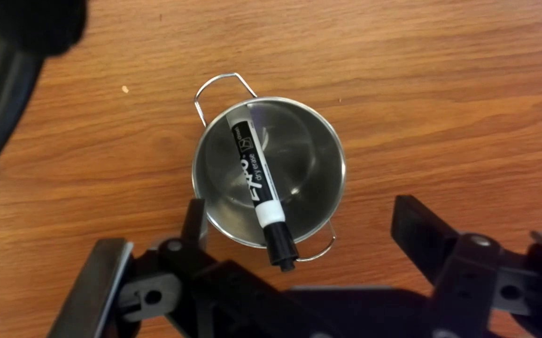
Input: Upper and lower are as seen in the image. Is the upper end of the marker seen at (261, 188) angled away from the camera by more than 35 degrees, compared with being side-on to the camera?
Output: no
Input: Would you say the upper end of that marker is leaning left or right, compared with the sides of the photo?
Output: left
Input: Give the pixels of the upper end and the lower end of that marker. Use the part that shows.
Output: (236, 108) and (288, 270)
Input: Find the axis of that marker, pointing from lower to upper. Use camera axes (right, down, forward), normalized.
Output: [-0.30, -0.88, 0.38]
